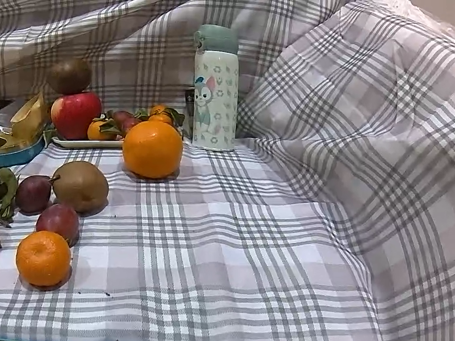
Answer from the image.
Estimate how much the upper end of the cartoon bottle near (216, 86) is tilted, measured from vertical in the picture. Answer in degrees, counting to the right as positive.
1
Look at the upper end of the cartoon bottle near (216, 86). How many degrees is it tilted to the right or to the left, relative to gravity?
3 deg to the left
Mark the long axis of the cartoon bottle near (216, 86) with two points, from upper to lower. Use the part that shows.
(215, 24) and (213, 150)
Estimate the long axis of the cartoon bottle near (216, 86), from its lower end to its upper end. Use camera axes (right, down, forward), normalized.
(0.11, -0.97, -0.22)
